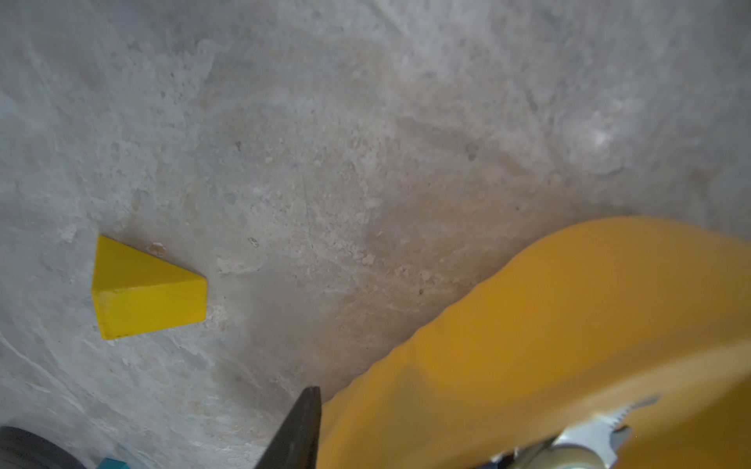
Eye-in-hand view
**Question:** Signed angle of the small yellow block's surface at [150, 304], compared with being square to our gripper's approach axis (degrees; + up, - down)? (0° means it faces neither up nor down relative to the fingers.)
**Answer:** -9

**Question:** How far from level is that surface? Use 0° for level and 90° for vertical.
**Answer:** 51 degrees.

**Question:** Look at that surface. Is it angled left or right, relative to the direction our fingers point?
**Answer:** Right.

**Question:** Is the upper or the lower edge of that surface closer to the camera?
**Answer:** Upper.

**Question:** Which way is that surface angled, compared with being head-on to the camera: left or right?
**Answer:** Right.

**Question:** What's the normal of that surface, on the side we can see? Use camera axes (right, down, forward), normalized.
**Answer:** (0.65, 0.43, -0.62)

